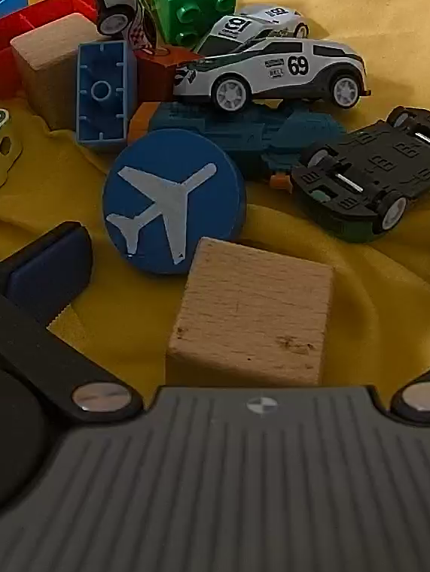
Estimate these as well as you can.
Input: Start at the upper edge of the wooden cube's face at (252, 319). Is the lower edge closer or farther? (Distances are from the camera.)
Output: closer
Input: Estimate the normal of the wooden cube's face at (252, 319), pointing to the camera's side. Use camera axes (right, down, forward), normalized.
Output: [0.01, -0.47, -0.88]
